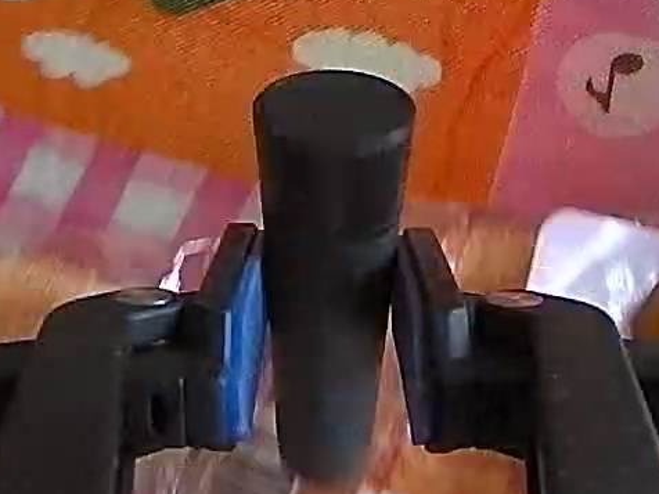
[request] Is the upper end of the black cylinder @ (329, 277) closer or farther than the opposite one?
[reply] Closer
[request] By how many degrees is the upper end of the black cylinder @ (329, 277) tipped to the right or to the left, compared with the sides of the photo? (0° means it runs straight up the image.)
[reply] 2 degrees right
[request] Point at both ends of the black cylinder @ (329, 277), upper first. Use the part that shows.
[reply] (335, 70) and (323, 482)
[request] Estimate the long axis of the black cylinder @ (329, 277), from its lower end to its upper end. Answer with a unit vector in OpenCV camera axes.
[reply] [0.02, -0.72, -0.69]
